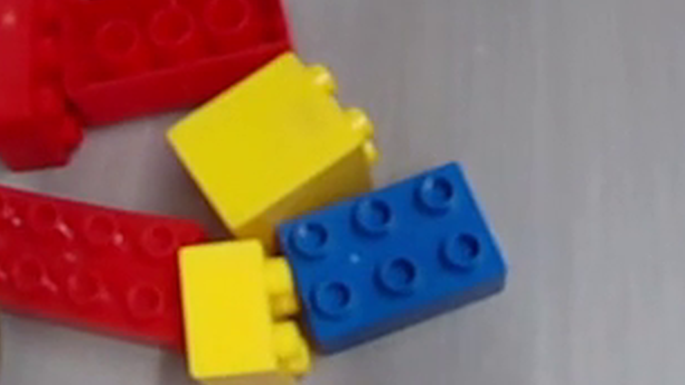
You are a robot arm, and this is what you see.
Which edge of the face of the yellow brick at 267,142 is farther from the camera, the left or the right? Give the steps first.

Normal (right, down, forward): [-0.11, -0.33, -0.94]
Result: Left

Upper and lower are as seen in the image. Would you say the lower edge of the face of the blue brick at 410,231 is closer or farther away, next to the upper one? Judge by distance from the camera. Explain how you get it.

Normal (right, down, forward): [-0.07, -0.32, -0.95]
Result: Closer

